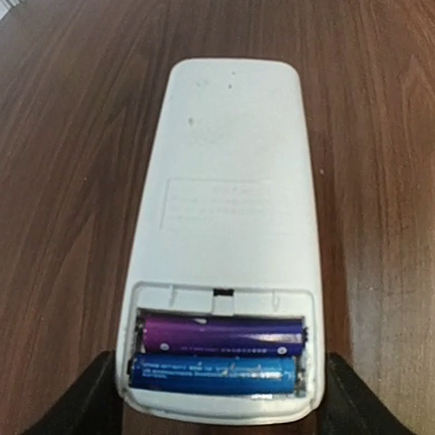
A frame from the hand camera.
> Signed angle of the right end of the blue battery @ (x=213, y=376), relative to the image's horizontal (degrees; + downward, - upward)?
2
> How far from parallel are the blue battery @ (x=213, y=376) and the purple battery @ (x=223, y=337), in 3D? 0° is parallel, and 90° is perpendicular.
1 degree
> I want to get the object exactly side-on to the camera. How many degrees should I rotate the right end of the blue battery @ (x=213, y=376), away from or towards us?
Turn it 1 degree away from us
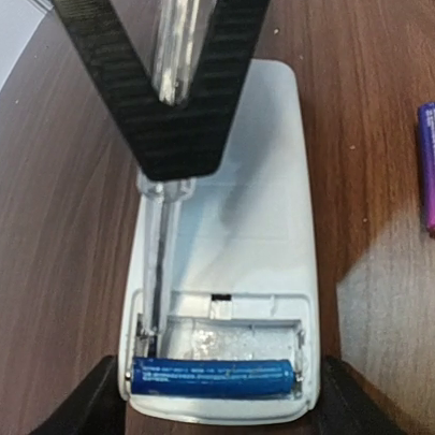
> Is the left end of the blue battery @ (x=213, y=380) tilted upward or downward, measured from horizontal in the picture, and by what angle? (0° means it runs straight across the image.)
1 degree upward
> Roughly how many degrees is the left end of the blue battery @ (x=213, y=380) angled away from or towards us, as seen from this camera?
6 degrees towards us
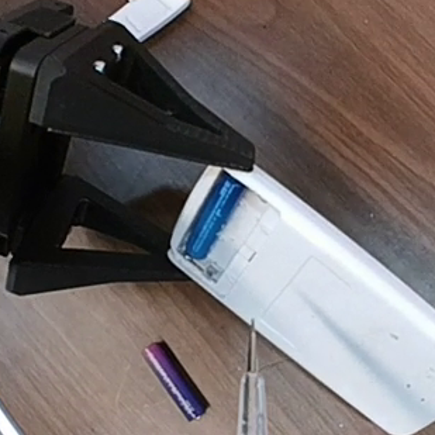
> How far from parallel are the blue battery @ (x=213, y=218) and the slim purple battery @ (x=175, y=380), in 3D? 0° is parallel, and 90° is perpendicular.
75 degrees
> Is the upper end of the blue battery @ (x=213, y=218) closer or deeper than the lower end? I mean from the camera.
Closer
